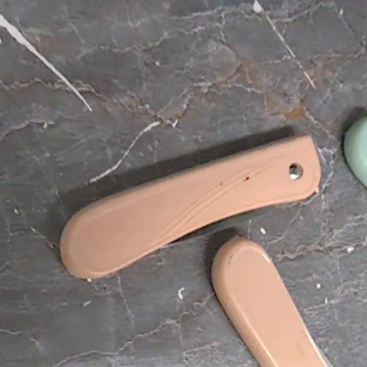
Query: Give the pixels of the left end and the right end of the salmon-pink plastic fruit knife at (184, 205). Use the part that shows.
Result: (59, 253) and (317, 154)
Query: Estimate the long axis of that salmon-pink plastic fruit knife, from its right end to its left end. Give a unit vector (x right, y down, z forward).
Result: x=-0.86, y=0.29, z=-0.42
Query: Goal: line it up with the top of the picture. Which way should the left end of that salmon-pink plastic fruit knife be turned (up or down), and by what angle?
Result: Turn it up by 21°
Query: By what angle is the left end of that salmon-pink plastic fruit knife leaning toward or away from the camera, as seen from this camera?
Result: Toward by 25°
